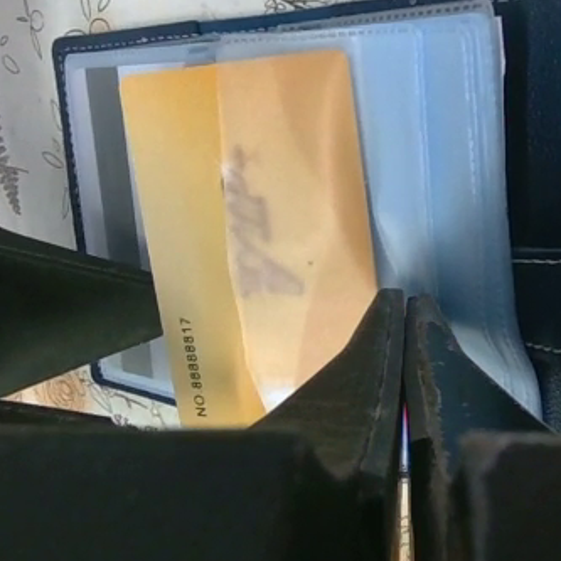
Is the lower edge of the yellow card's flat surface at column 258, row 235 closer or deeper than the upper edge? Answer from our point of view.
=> deeper
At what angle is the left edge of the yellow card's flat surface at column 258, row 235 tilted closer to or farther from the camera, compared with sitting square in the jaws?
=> 23° farther from the camera
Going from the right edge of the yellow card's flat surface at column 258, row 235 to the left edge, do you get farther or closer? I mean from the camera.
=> farther
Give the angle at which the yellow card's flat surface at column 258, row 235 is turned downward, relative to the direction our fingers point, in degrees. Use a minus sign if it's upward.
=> -37
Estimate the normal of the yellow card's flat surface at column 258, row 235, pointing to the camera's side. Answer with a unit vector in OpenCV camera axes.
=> x=-0.54, y=0.28, z=-0.79
